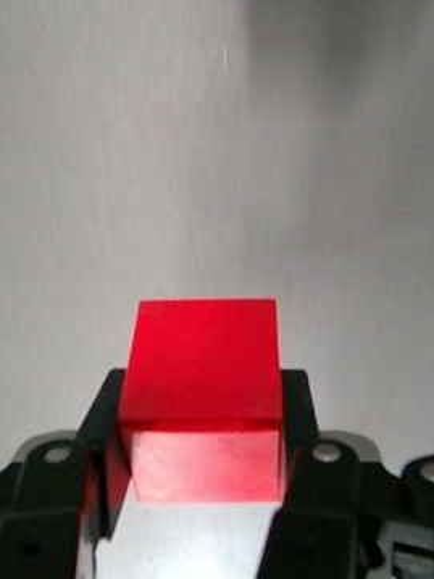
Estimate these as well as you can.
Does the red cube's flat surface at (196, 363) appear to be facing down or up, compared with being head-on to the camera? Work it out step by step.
Normal (right, down, forward): x=-0.03, y=-0.73, z=-0.68
Result: Up.
